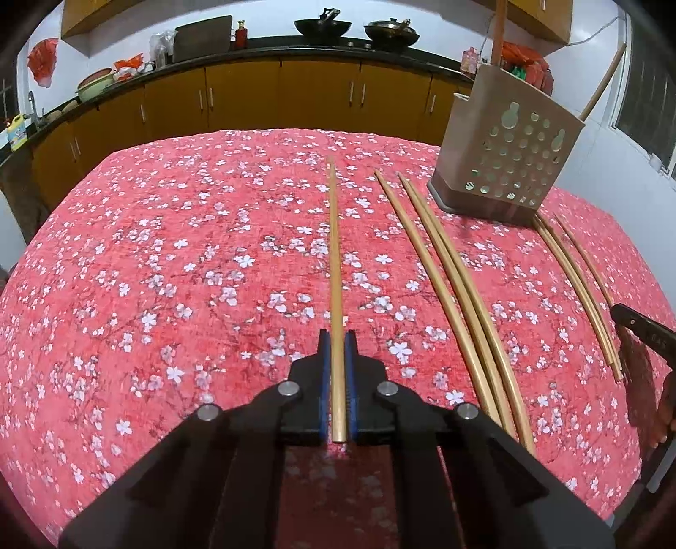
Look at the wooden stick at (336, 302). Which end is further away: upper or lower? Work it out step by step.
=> Ends: upper (332, 161); lower (340, 443)
Axis, lower to upper (right, down, forward): [-0.03, -0.71, 0.71]
Result: Upper.
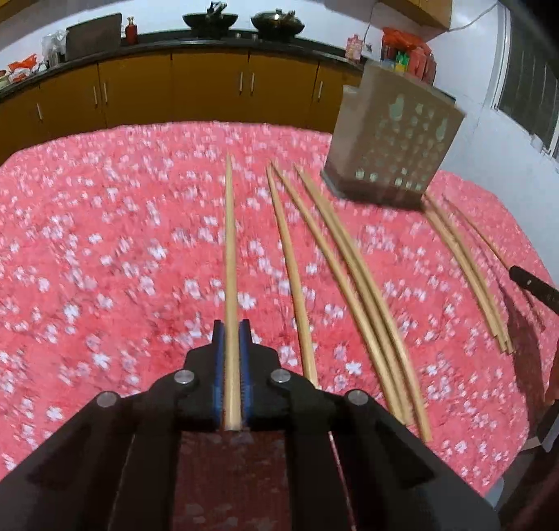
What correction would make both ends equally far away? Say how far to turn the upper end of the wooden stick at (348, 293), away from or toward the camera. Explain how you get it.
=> Ends: upper (277, 170); lower (399, 423)
Axis, lower to upper (right, down, forward): [-0.31, -0.77, 0.56]
Result: Turn it 30 degrees toward the camera.
